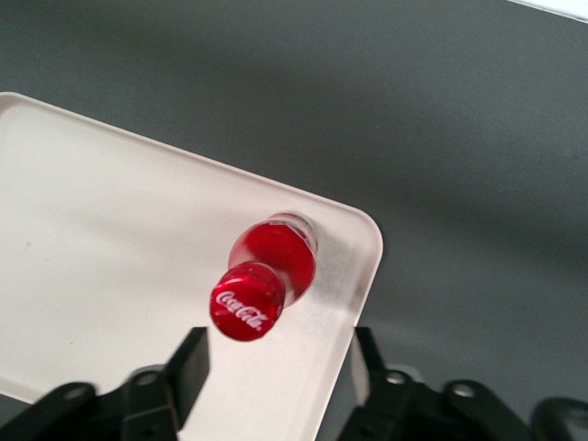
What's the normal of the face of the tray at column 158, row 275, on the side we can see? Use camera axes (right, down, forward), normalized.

[-0.04, 0.05, -1.00]

